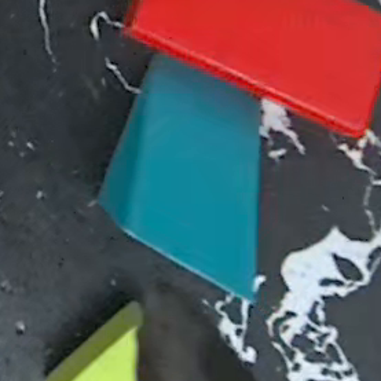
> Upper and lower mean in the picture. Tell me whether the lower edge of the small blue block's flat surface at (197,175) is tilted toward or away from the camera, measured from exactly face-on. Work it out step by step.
Normal (right, down, forward): (0.47, -0.53, -0.71)
Result: Toward
